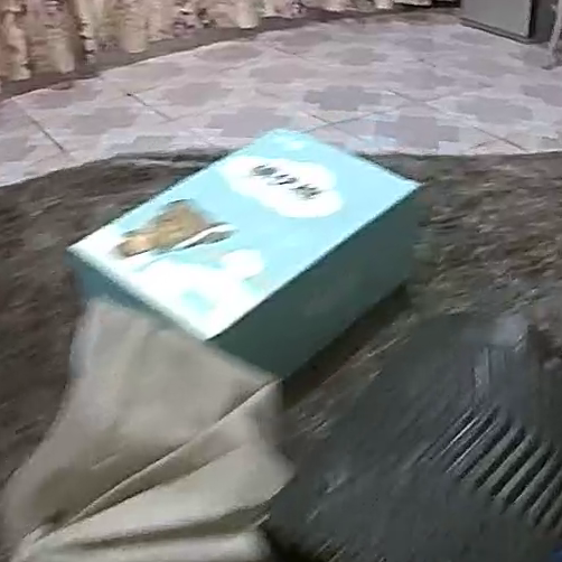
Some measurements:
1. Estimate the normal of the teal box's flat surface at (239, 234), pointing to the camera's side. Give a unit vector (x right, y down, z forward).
(-0.01, -0.75, -0.66)
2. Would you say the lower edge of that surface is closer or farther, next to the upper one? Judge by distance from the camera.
Closer
